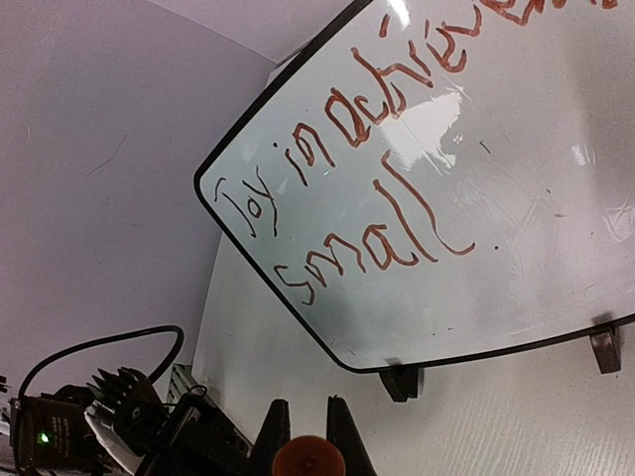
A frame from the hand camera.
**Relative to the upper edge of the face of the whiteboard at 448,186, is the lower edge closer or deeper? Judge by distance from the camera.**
Deeper

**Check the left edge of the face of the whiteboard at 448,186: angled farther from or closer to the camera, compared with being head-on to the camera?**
Farther

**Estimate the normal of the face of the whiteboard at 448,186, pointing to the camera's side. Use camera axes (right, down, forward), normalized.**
(-0.48, 0.54, -0.70)

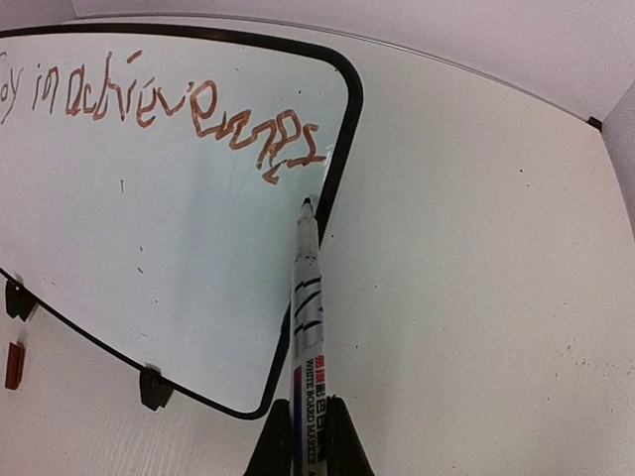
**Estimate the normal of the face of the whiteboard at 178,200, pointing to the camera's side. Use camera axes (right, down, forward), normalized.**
(-0.19, 0.33, -0.93)

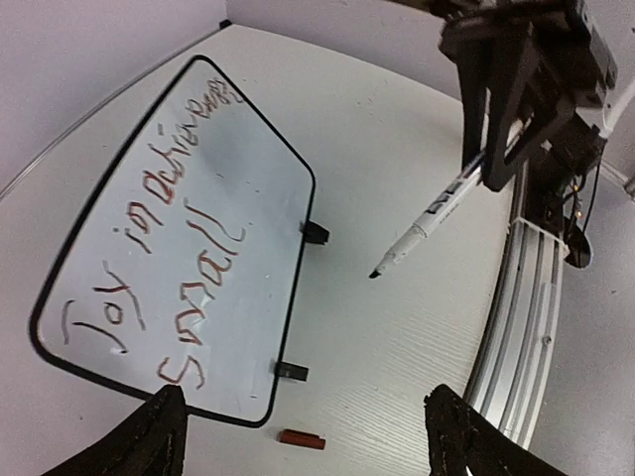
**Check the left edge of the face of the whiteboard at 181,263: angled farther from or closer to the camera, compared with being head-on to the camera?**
Closer

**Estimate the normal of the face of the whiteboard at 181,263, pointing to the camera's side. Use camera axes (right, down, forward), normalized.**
(0.82, -0.20, -0.53)

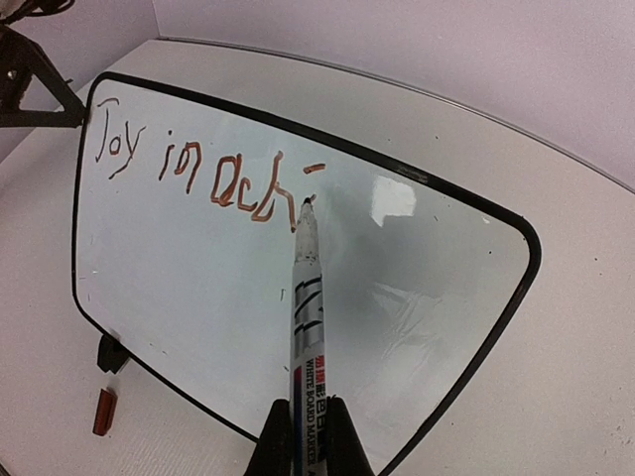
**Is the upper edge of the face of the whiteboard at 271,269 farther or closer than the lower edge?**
Closer

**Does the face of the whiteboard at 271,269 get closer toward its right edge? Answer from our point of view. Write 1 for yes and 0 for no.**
1

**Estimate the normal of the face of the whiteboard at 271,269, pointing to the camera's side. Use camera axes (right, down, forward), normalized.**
(-0.33, 0.24, -0.91)

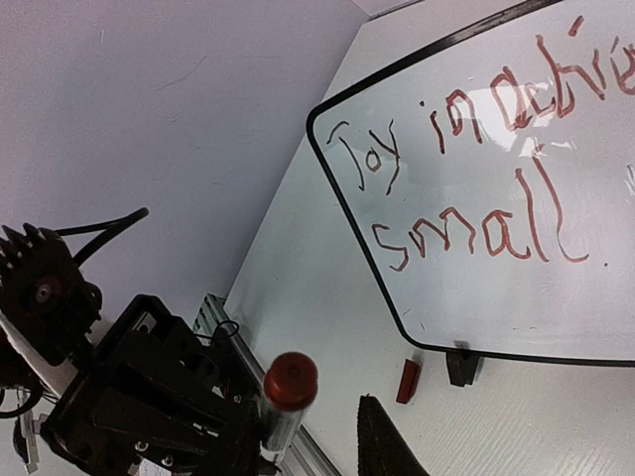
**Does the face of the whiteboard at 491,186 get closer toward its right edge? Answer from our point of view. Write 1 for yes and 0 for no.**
1

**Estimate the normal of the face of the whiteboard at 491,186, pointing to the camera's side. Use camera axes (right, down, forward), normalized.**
(-0.65, 0.50, -0.57)

